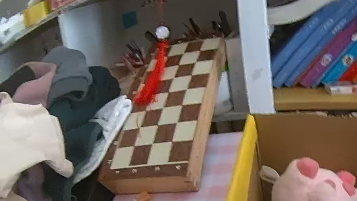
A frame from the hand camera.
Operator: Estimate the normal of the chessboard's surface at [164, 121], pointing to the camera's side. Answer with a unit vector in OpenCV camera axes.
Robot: x=-0.36, y=-0.67, z=-0.65
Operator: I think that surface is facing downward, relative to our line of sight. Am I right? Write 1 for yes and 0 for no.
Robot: 0
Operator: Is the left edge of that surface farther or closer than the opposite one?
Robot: Farther.
